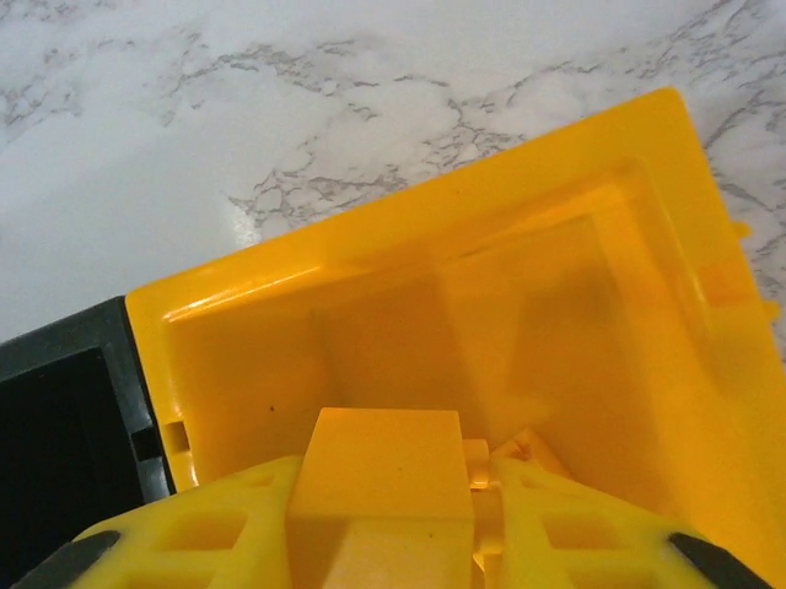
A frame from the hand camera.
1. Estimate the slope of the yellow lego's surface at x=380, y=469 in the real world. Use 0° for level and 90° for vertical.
68 degrees.
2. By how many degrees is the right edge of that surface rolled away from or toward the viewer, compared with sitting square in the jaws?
0 degrees.
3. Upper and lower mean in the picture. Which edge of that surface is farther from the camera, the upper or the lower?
Upper.
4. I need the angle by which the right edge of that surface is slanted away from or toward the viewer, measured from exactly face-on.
1 degree toward.
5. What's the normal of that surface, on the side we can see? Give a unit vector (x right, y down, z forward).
(0.00, -0.93, -0.38)
